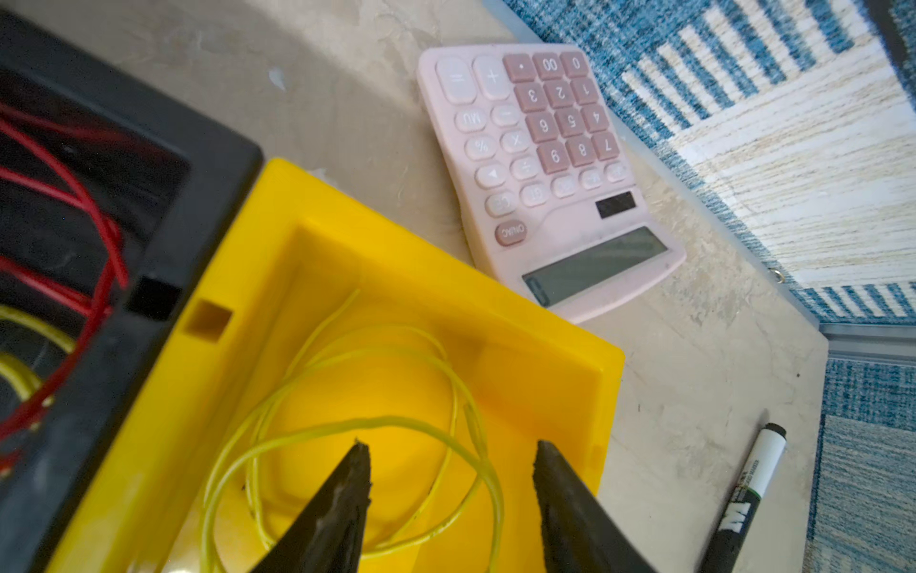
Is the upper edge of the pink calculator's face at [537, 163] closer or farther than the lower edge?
Farther.

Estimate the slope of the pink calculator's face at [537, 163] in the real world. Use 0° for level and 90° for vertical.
7°.

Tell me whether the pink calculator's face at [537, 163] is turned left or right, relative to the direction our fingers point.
Right.

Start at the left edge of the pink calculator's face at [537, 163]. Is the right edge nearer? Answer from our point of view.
No.

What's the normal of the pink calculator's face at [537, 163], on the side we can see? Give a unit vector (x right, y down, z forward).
x=0.38, y=-0.17, z=-0.91

